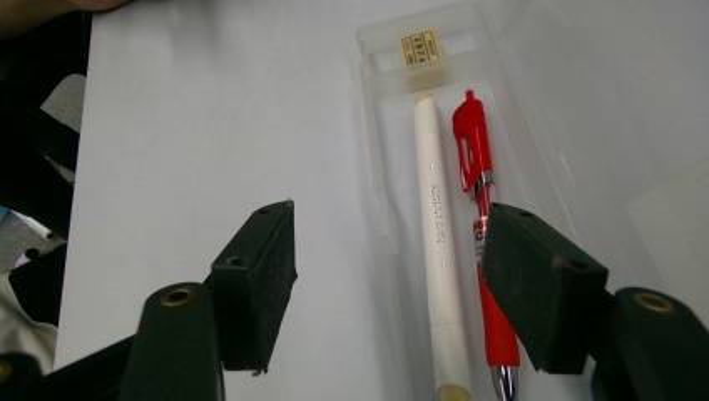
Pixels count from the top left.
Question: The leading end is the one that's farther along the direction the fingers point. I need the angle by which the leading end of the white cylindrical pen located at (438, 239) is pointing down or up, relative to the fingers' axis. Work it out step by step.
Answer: Ends: upper (422, 94); lower (455, 400)
Axis, lower to upper (right, down, forward): x=0.01, y=-0.89, z=0.47
Fingers: x=-0.01, y=-0.31, z=0.95
Result: up by 44°

